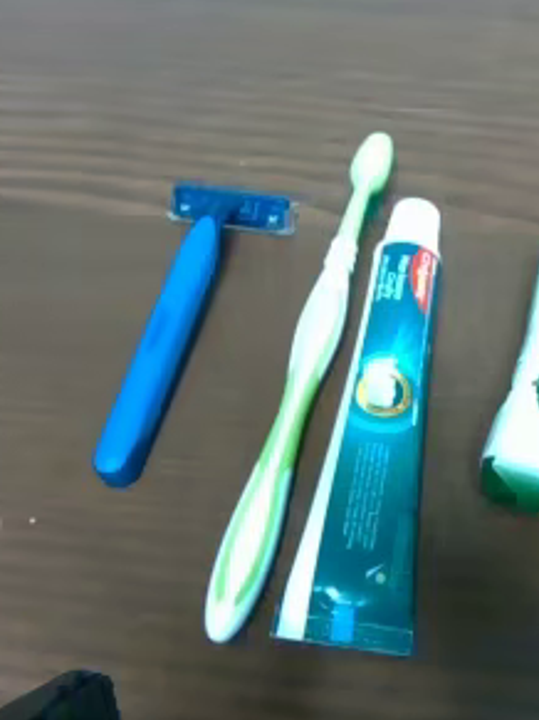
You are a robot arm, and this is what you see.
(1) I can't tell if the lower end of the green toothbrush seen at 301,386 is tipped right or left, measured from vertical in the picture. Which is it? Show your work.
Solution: Ends: lower 219,642; upper 383,133
Result: Left
